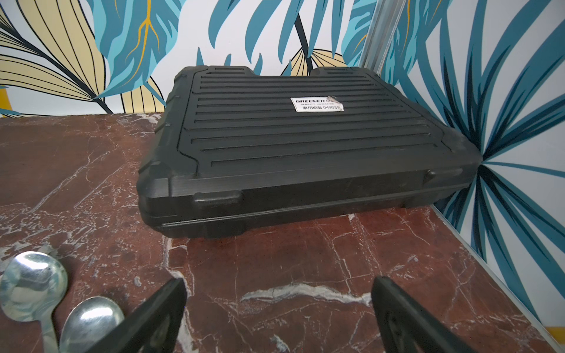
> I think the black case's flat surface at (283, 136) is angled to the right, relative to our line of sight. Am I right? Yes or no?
yes
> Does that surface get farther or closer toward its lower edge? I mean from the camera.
closer
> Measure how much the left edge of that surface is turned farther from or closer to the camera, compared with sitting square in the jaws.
4 degrees closer to the camera
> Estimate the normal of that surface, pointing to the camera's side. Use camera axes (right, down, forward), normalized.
[0.09, -0.70, -0.71]
